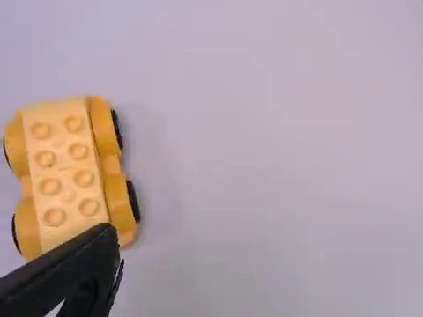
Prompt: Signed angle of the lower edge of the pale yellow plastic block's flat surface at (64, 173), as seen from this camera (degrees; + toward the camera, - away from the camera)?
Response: 8

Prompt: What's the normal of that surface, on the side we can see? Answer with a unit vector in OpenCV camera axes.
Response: (0.12, -0.16, -0.98)

